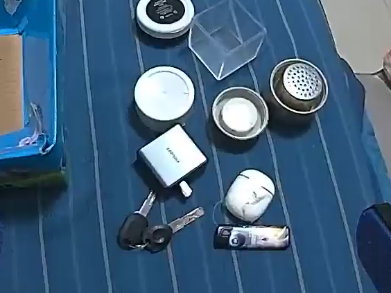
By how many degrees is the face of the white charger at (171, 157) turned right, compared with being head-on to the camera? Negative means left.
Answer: 2
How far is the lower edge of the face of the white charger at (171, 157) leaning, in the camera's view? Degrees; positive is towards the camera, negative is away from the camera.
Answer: 16
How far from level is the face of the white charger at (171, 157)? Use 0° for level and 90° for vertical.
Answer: 1 degree
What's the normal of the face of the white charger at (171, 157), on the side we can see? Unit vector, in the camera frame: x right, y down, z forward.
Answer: (0.08, -0.31, -0.95)
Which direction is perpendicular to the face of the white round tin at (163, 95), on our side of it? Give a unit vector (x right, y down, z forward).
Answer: (0.06, -0.30, -0.95)
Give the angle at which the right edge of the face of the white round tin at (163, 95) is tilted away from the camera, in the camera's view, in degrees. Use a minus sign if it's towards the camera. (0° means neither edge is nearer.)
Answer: 0
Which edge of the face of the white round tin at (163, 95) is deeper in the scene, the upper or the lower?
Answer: upper
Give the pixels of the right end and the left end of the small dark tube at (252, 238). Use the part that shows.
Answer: (290, 239) and (214, 236)
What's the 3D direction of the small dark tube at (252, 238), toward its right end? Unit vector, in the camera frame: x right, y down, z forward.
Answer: (0.99, 0.08, 0.07)
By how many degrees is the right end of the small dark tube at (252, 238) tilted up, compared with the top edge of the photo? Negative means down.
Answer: -2
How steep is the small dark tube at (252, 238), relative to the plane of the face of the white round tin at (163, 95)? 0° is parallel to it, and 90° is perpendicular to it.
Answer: 1 degree
